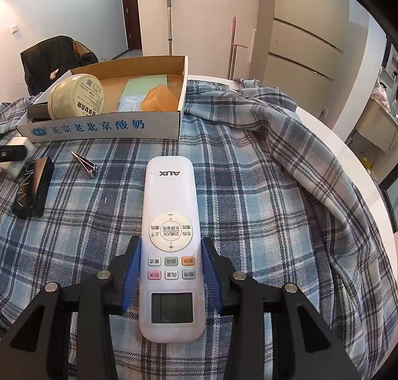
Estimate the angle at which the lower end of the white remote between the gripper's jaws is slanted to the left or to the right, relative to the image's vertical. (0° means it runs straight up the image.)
1 degree to the right
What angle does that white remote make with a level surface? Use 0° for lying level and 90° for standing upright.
1 degree
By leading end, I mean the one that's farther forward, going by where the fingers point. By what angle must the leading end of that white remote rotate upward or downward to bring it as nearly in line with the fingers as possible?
Turn it 44 degrees downward
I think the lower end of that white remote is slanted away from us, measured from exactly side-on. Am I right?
Nope
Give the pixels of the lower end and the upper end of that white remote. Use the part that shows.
[173, 342] and [170, 156]
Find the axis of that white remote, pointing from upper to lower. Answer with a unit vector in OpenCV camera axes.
(0.10, 0.84, -0.53)
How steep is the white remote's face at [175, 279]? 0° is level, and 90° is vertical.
1 degree
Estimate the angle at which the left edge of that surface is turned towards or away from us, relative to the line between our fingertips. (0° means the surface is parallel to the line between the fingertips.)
3 degrees away from us
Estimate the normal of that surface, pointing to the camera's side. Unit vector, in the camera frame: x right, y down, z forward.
(0.10, -0.55, -0.83)
